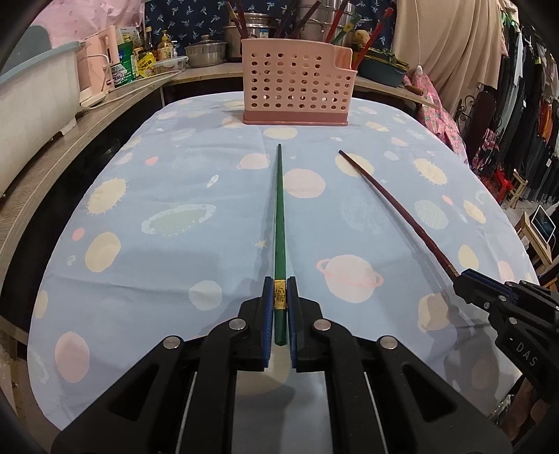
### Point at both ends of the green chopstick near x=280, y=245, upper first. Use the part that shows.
x=279, y=144 and x=280, y=345

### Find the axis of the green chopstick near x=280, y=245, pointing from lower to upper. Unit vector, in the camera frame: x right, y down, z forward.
x=0.00, y=-0.69, z=0.73

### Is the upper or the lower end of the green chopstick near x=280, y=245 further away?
Upper

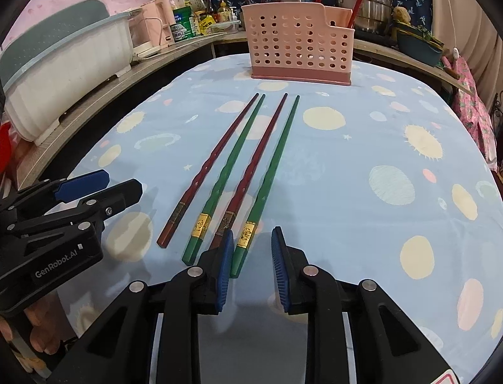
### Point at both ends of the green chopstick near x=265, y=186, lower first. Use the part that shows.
x=231, y=277 and x=298, y=95

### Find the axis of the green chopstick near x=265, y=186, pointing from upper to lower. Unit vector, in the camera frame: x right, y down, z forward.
x=-0.32, y=0.77, z=-0.56

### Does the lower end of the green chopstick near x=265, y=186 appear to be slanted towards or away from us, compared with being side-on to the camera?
Towards

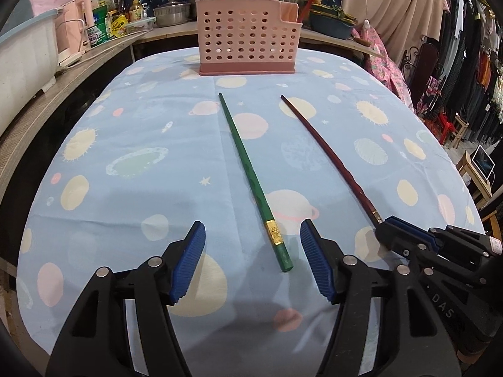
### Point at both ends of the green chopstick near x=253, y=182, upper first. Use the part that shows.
x=219, y=93 and x=288, y=271

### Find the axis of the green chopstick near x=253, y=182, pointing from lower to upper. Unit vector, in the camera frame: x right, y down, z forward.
x=-0.29, y=-0.79, z=0.54

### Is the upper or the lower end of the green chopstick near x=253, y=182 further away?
Upper

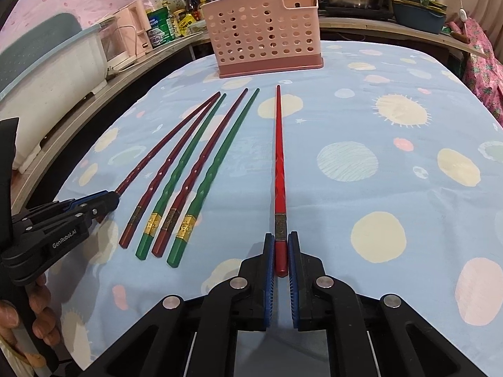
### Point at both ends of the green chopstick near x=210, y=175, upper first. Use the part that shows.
x=259, y=88 and x=171, y=266

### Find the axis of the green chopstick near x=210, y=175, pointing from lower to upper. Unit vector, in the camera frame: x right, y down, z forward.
x=0.26, y=-0.77, z=0.59

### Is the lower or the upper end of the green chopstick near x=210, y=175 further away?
Upper

